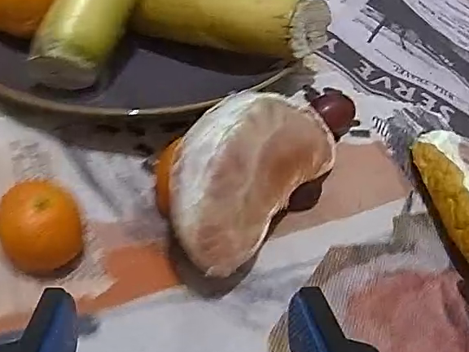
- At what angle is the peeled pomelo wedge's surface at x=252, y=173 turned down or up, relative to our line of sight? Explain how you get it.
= Normal (right, down, forward): [0.72, -0.07, -0.69]
Result: up by 6 deg
